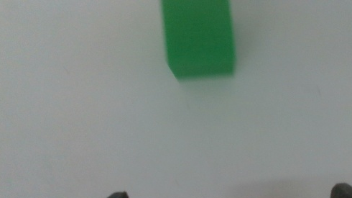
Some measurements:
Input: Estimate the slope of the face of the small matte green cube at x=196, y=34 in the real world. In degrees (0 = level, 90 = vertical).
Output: 12°
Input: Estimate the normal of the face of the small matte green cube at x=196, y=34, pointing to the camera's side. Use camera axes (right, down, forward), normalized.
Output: x=-0.05, y=-0.01, z=-1.00
